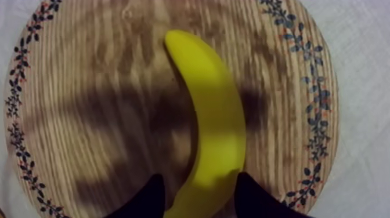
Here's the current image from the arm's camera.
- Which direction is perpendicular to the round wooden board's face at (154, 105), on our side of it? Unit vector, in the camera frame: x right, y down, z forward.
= (-0.03, 0.05, -1.00)
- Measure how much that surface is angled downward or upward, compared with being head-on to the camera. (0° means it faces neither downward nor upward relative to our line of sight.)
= Down by 2 degrees.
